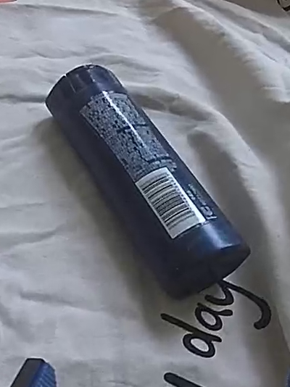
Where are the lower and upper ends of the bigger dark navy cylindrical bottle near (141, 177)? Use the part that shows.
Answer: (214, 284) and (68, 72)
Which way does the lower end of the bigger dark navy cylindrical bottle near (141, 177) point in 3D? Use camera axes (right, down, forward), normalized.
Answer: [0.48, 0.71, -0.51]
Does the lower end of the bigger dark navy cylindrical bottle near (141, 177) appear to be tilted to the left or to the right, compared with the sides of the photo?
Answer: Right.
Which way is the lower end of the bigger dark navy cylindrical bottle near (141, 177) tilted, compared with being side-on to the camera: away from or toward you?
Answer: Toward.
